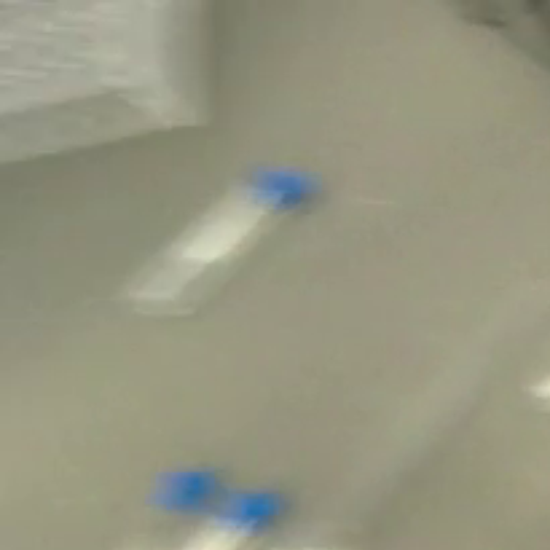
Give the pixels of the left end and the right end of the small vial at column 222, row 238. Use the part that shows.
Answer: column 143, row 312 and column 300, row 165
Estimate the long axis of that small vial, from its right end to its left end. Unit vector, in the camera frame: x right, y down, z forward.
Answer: (-0.70, 0.71, 0.03)
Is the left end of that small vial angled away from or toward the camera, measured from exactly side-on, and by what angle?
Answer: 2° away
